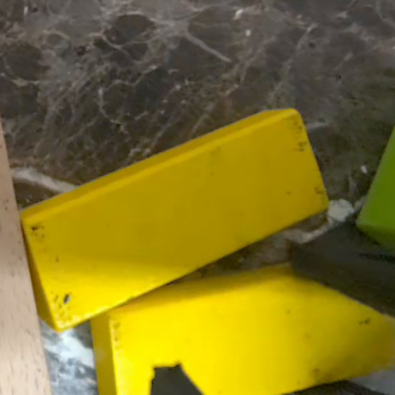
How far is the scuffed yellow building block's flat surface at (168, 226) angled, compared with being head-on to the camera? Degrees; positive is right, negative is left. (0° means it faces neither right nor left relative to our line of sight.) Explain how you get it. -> Normal (right, down, forward): (0.53, 0.07, -0.85)
Result: 29
